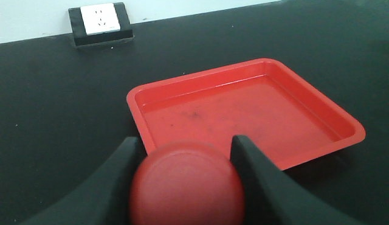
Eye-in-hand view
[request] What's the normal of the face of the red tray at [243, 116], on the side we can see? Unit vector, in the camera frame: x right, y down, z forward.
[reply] x=0.01, y=-0.77, z=-0.64
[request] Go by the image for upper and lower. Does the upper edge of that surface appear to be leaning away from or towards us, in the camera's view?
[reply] Away from us.
